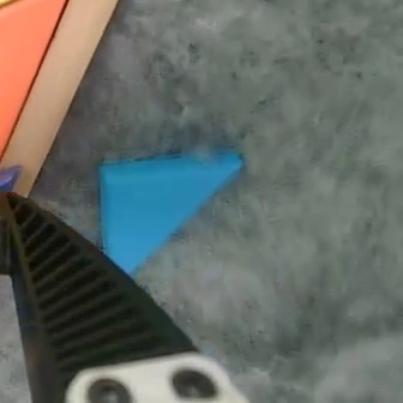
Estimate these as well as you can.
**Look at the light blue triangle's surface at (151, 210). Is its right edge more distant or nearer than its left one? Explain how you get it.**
Normal (right, down, forward): x=0.29, y=0.39, z=-0.87
Result: more distant

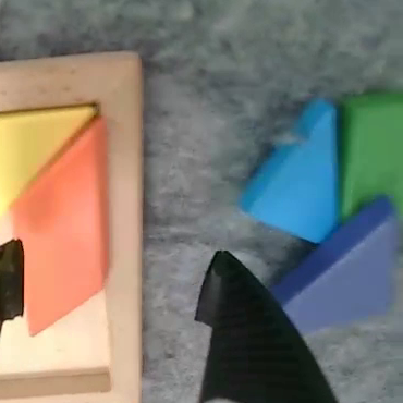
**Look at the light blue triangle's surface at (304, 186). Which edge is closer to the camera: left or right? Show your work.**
Normal (right, down, forward): x=0.32, y=0.48, z=-0.81
Result: the left edge

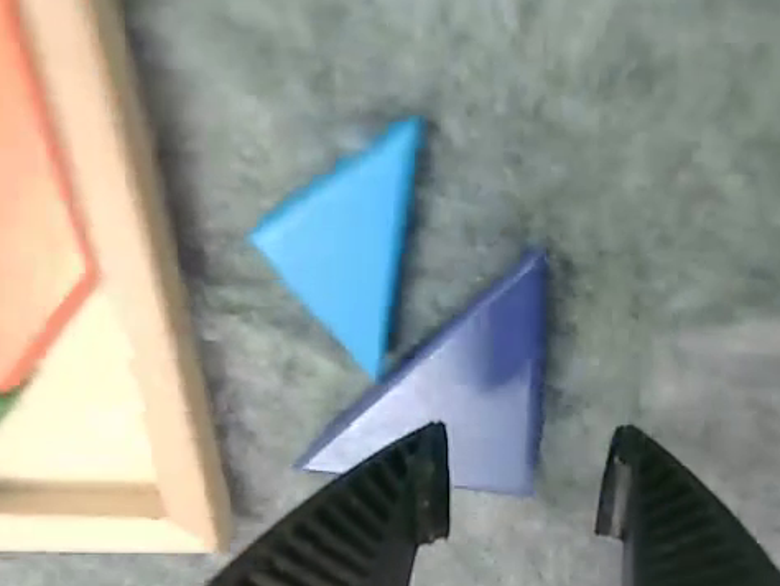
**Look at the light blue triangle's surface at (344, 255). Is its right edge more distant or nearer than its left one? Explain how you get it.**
Normal (right, down, forward): x=-0.16, y=0.47, z=-0.87
Result: nearer

